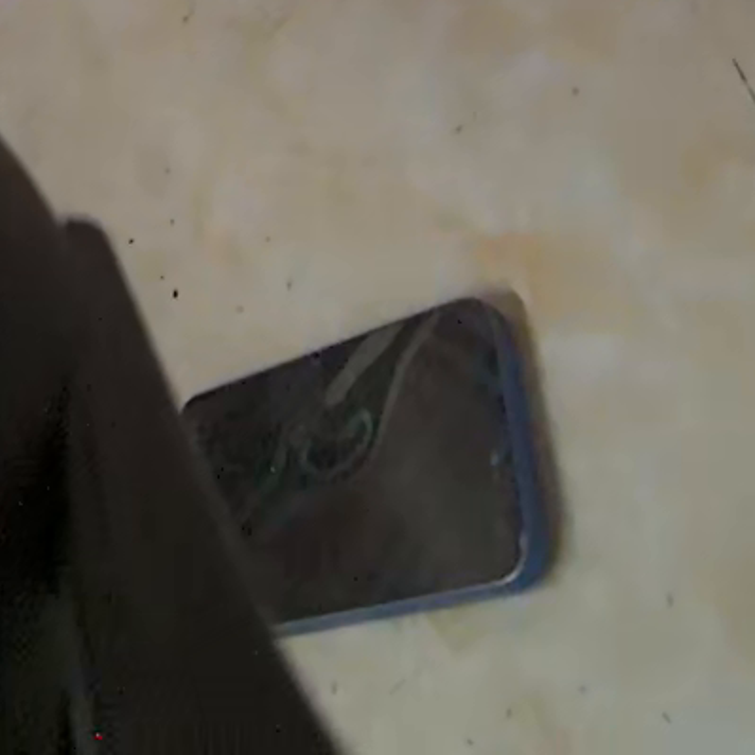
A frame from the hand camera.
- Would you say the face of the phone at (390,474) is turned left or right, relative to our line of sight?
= left
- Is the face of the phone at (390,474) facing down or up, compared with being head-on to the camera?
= up
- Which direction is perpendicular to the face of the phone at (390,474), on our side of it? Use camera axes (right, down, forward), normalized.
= x=-0.67, y=-0.24, z=-0.70
